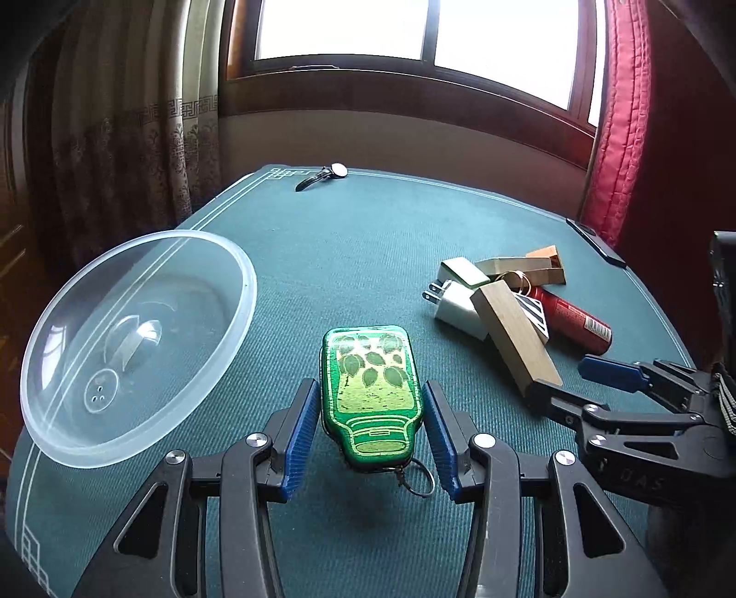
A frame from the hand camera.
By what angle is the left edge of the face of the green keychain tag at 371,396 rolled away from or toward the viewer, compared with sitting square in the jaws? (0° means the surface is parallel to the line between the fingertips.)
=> toward by 2 degrees
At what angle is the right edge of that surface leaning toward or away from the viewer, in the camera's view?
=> away by 4 degrees
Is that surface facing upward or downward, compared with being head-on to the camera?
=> up
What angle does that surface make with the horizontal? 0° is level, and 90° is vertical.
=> 8 degrees
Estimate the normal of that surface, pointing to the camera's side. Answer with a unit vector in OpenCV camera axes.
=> (0.06, -0.66, -0.75)
